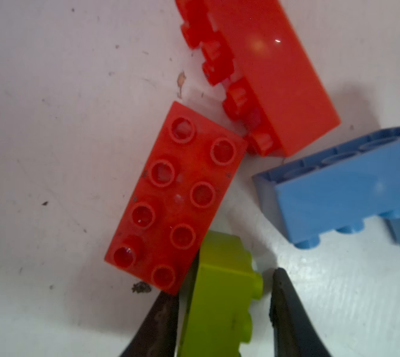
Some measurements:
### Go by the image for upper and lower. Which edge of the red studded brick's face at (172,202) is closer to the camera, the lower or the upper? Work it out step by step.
Normal (right, down, forward): [-0.04, 0.10, -0.99]
Result: Upper.

